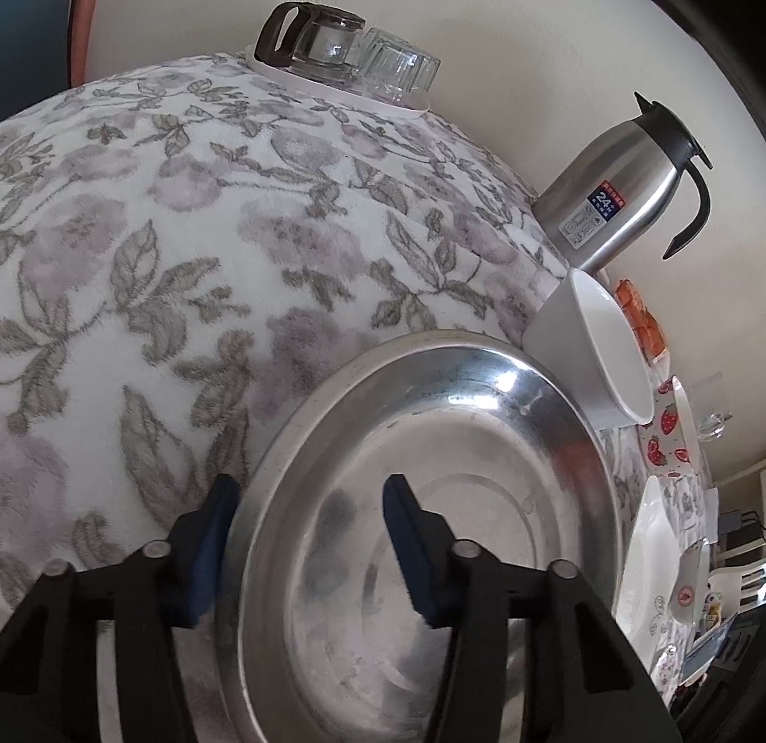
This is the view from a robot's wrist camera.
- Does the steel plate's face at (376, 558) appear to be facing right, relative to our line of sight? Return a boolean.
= True
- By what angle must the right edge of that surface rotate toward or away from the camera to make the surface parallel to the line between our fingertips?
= Turn it 16° toward the camera
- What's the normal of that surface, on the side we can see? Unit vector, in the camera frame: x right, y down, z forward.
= [0.47, -0.41, -0.78]
